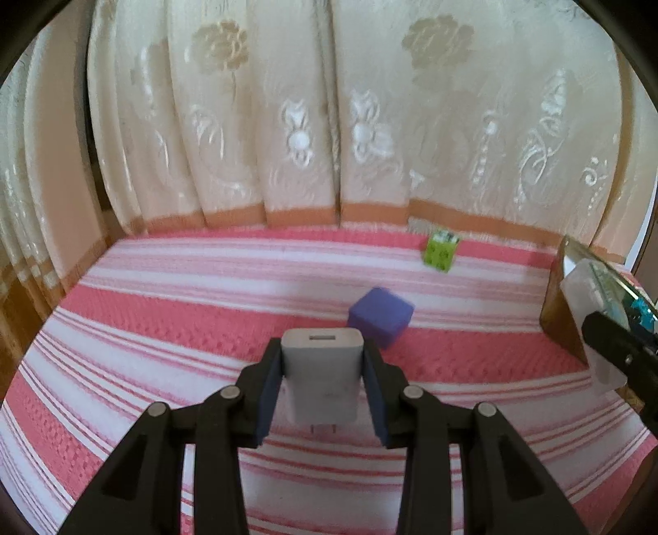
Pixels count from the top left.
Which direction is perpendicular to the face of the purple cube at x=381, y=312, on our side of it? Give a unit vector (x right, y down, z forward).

(0.00, -0.80, -0.60)

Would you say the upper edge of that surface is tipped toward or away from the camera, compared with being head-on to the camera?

away

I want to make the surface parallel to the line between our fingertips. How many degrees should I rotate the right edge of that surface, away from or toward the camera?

turn it away from the camera by 2 degrees

